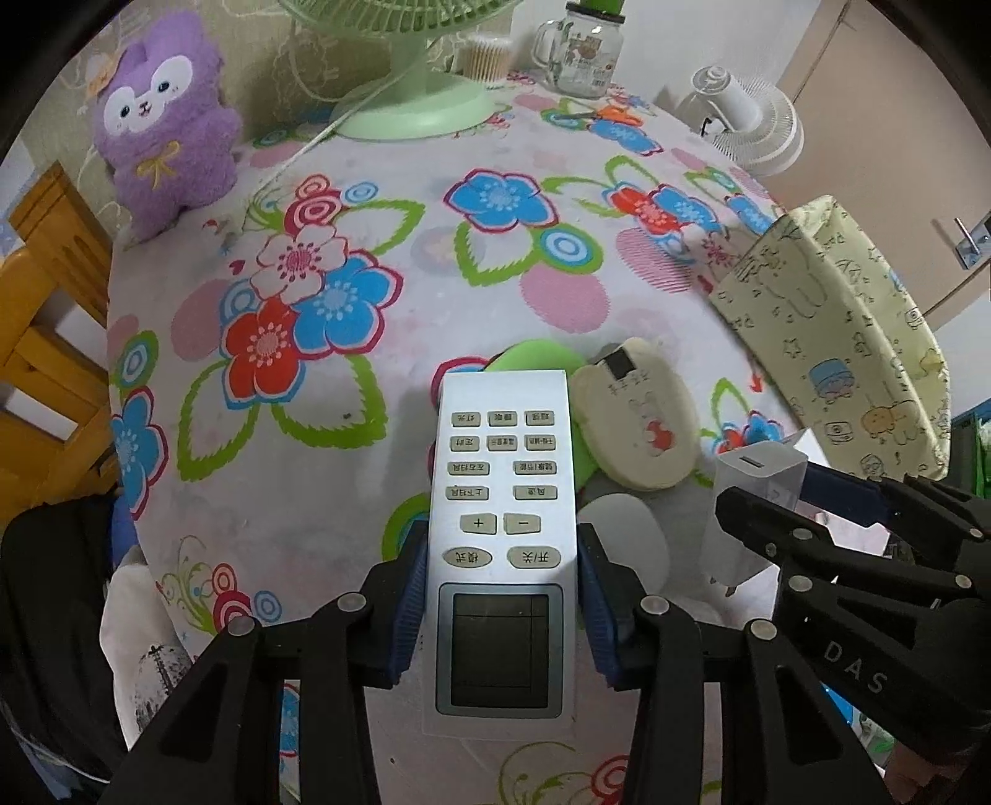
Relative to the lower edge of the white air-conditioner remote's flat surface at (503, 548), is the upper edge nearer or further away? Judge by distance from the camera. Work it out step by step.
Normal (right, down, forward): (-0.07, -0.51, -0.86)
Result: Further away
